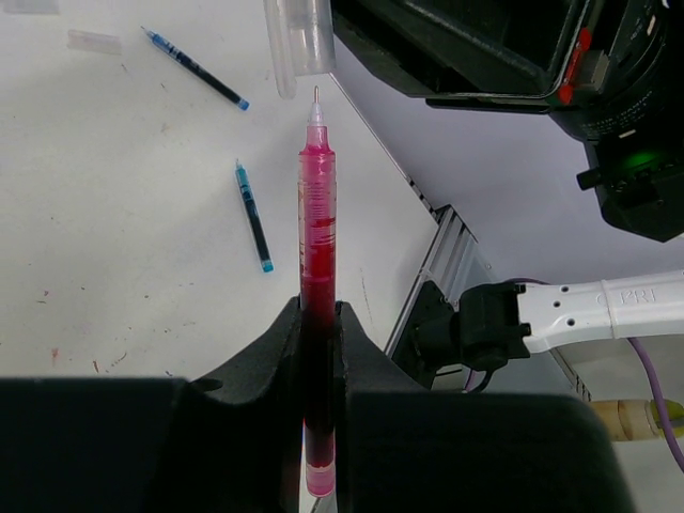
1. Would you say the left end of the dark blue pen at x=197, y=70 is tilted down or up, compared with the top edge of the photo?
up
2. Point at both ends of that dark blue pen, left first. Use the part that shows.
x=141, y=28 and x=248, y=107
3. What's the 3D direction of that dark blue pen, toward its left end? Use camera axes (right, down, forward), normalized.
x=-0.73, y=-0.45, z=-0.52
